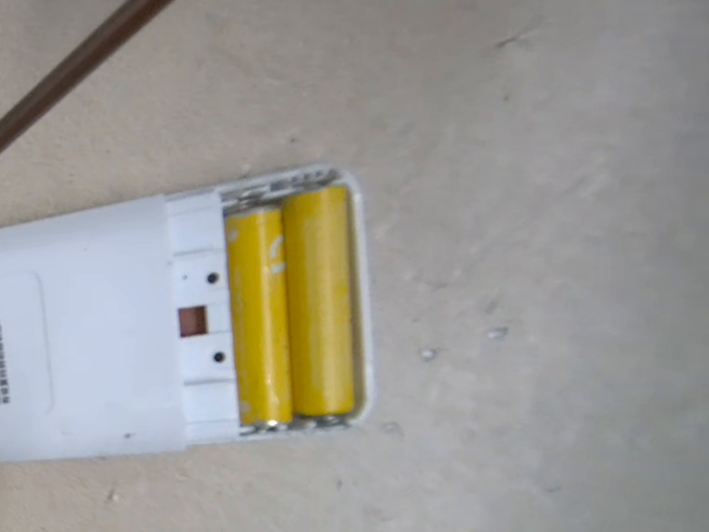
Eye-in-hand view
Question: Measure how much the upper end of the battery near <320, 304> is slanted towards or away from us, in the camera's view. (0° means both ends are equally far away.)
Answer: 1° away

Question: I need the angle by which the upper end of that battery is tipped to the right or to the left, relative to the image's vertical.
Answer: 2° left

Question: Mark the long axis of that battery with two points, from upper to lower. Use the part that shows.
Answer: <315, 189> and <325, 416>

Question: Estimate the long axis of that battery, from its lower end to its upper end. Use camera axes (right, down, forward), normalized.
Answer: (-0.09, -0.99, 0.05)

